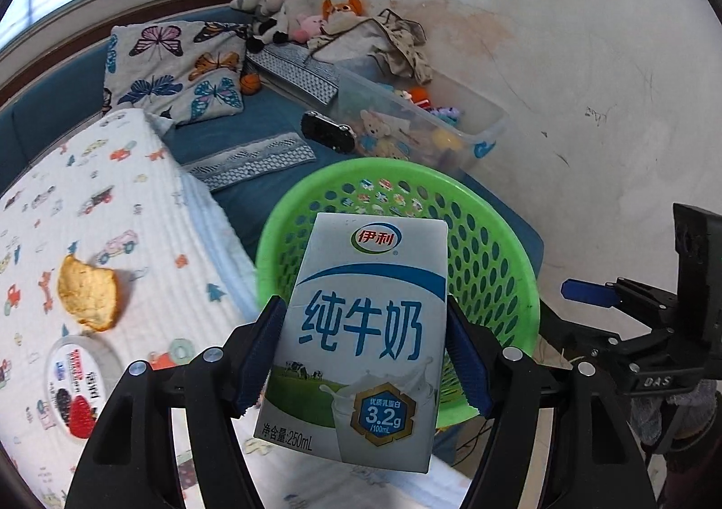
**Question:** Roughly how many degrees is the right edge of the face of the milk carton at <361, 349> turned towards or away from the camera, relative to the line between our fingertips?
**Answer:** 5° towards the camera

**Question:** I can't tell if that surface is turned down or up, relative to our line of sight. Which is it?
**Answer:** up

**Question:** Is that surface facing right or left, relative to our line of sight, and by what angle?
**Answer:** 5° left

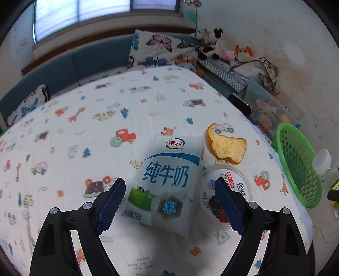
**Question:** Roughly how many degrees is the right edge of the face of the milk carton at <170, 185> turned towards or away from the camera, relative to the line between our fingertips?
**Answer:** 14° towards the camera

